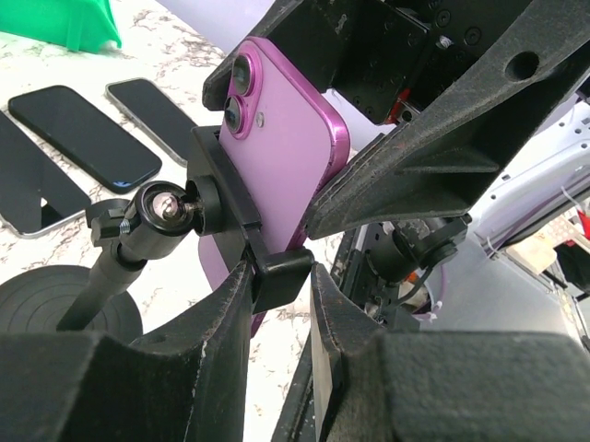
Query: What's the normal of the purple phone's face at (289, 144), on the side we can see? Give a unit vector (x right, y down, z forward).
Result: x=-0.78, y=0.16, z=-0.60
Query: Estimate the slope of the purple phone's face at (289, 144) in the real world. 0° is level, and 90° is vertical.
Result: 85°
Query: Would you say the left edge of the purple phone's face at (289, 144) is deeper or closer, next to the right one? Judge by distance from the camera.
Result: deeper
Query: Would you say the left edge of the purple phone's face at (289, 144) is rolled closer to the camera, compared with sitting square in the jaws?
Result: no
